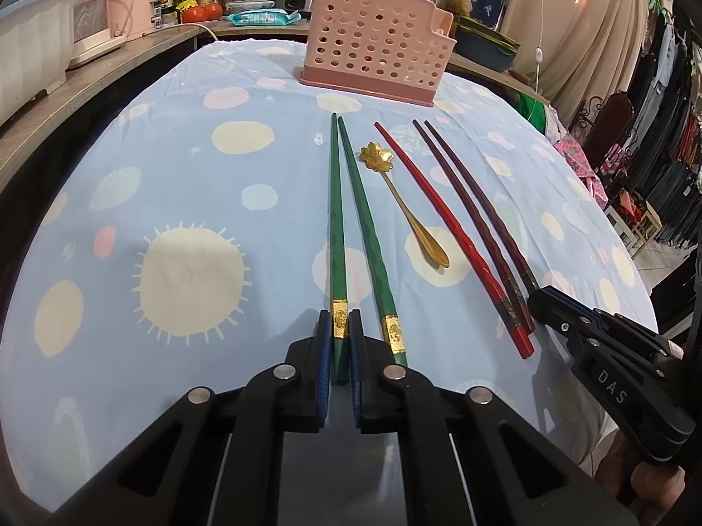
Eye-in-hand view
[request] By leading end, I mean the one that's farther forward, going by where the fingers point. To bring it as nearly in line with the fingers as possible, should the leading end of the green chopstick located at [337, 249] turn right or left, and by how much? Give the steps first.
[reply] Ends: upper [333, 113]; lower [341, 384]
Axis, lower to upper (right, down, forward): [-0.05, -0.82, 0.57]
Fingers: [-0.05, -0.33, 0.94]
Result: turn it right by 2°
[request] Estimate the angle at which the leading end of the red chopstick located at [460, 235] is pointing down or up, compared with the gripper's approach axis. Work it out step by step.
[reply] Ends: upper [374, 123]; lower [529, 356]
Axis, lower to upper (right, down, forward): [-0.34, -0.81, 0.48]
Fingers: [-0.05, -0.33, 0.94]
Result: up by 39°
